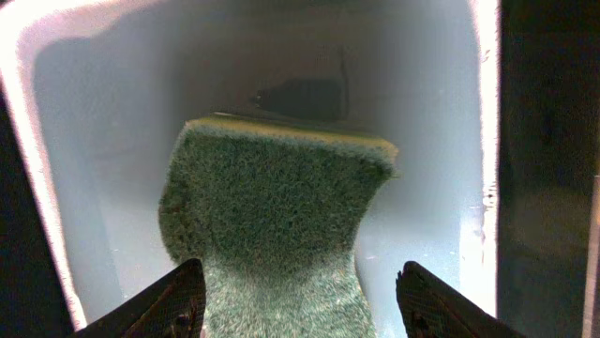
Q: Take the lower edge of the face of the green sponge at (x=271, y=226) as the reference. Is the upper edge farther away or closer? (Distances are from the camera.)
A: Closer.
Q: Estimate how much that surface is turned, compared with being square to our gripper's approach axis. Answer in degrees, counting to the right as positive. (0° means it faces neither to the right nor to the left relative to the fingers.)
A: 0
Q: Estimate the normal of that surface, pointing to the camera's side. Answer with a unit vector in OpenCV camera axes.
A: x=-0.01, y=0.26, z=-0.96
